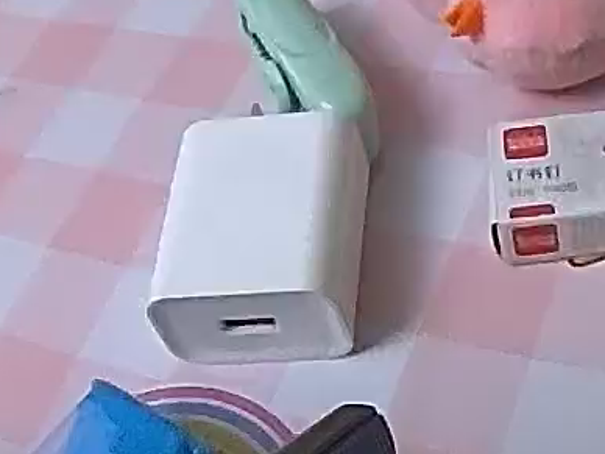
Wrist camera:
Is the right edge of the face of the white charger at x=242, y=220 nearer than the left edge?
Yes
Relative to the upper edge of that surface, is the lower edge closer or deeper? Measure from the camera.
Closer
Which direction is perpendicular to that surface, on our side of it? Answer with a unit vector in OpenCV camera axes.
(-0.27, -0.60, -0.76)
